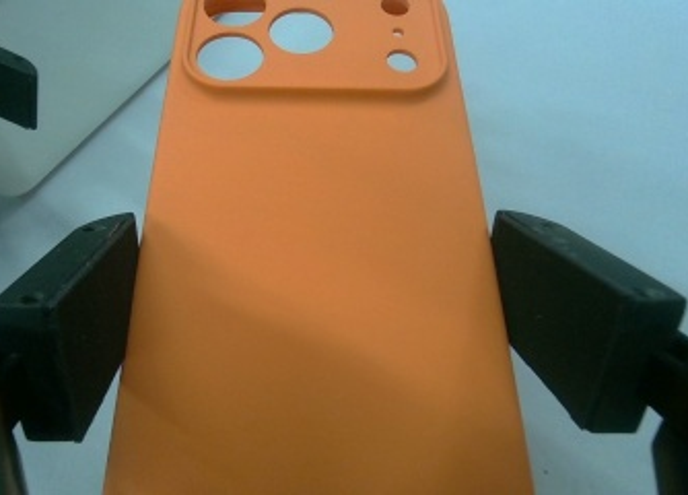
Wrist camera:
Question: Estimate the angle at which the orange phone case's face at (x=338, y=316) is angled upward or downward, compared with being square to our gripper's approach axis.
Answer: 37° upward

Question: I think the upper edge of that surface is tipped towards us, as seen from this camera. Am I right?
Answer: No

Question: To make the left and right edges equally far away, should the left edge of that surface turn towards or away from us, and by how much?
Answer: Turn it 4° away from us

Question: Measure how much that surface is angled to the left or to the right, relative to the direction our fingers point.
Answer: 4° to the left

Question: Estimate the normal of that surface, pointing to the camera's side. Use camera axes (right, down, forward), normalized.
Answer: x=0.08, y=-0.32, z=-0.94

